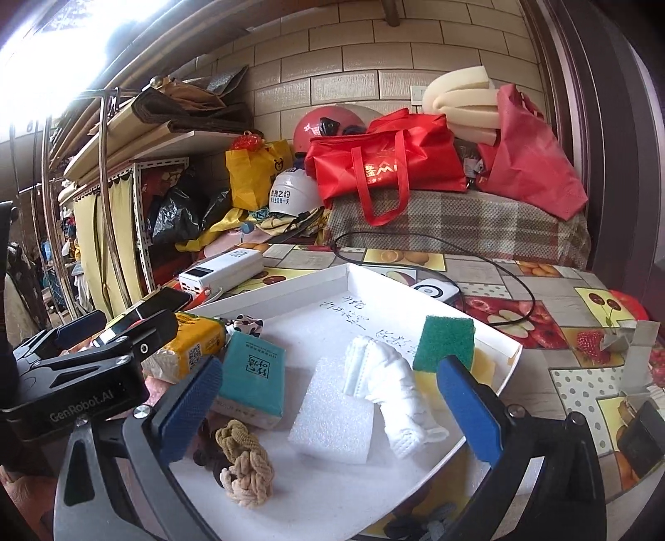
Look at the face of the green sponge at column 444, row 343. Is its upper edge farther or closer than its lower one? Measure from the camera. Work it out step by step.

Normal (right, down, forward): [-0.21, -0.86, -0.47]
Result: farther

